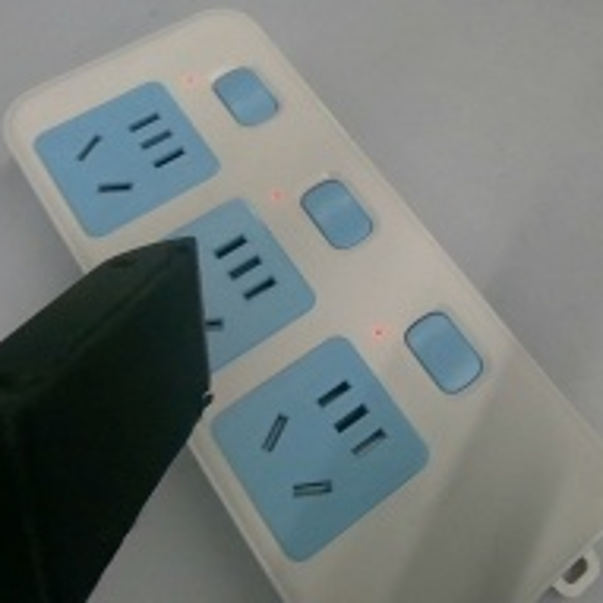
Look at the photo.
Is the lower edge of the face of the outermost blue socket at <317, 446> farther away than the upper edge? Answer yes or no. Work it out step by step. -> Normal (right, down, forward): [-0.08, -0.35, -0.93]
Result: no
